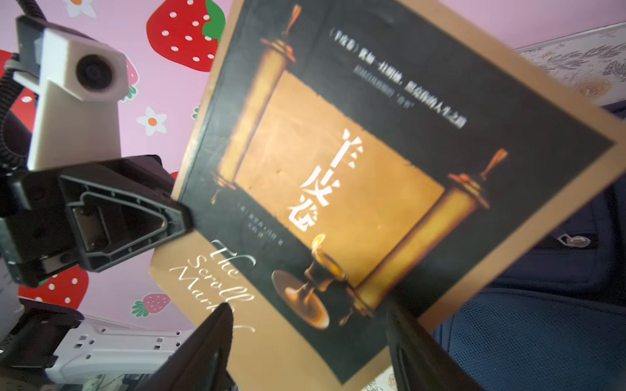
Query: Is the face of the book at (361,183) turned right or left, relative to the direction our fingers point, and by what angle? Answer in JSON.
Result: {"direction": "left", "degrees": 21}
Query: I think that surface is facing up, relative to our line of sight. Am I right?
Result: Nope.
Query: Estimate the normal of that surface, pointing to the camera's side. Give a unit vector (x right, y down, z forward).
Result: (-0.33, 0.24, -0.91)
